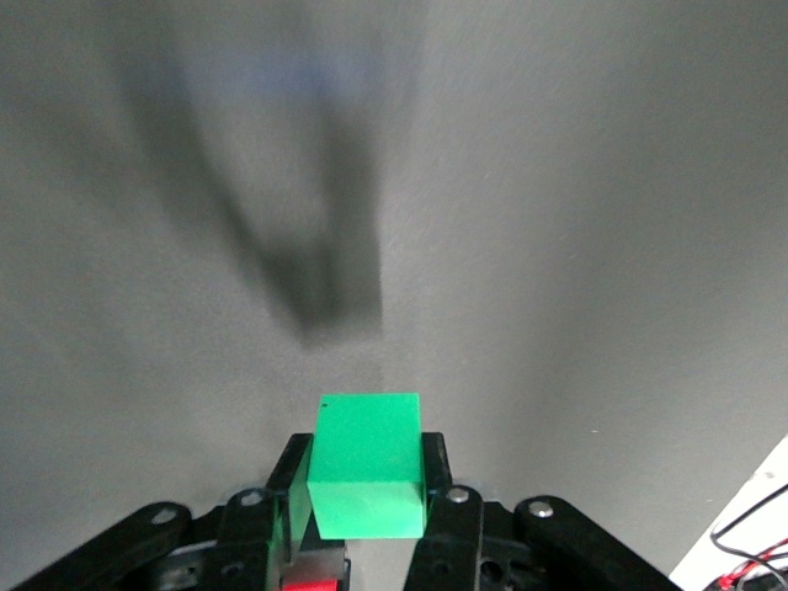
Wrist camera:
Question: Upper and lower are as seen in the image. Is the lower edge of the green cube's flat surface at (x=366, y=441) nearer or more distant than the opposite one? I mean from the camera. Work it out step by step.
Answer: Normal (right, down, forward): [0.00, -0.83, -0.56]
Result: nearer

